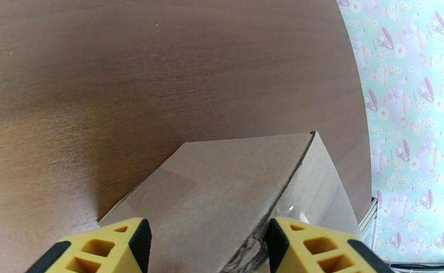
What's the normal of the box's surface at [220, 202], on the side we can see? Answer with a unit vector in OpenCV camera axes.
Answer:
[-0.56, -0.76, -0.33]
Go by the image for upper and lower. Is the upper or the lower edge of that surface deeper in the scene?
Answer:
The upper edge
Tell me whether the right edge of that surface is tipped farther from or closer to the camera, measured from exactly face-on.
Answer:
Closer to the camera
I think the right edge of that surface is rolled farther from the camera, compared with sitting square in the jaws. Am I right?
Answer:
No
